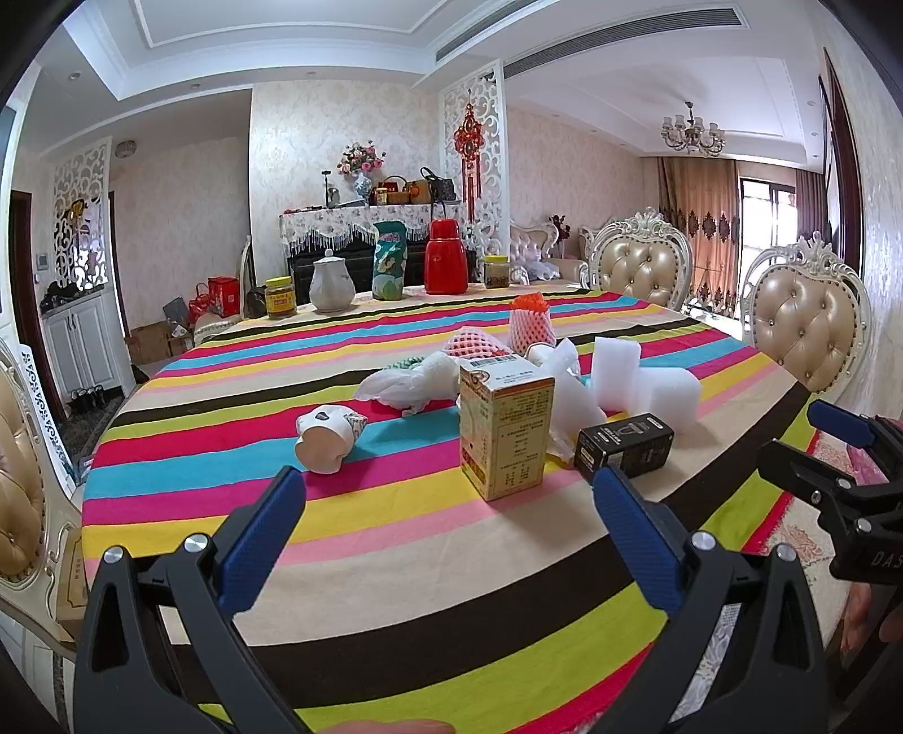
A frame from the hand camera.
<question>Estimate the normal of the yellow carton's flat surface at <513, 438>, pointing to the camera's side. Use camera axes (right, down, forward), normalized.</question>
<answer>x=0.36, y=0.35, z=-0.86</answer>
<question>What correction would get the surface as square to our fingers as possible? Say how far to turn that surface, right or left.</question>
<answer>Turn it 21 degrees left.</answer>
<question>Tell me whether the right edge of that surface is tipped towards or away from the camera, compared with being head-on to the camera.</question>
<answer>Away.</answer>
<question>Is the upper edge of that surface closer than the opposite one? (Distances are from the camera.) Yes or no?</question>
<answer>Yes.</answer>
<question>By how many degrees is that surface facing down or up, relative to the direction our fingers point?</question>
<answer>7 degrees down.</answer>
